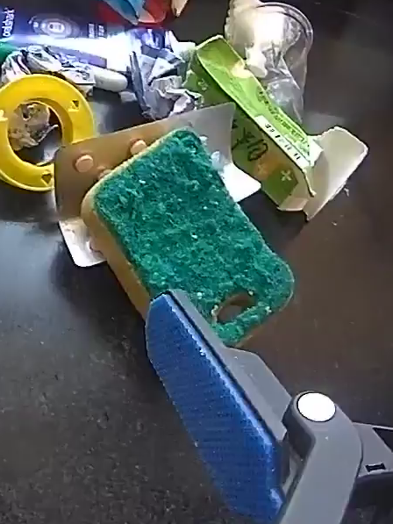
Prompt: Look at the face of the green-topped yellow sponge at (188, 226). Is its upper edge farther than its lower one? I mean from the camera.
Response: Yes.

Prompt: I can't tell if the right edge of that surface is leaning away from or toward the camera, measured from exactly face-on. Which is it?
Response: Away.

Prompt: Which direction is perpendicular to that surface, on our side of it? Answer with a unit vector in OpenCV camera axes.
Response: [0.31, -0.15, -0.94]

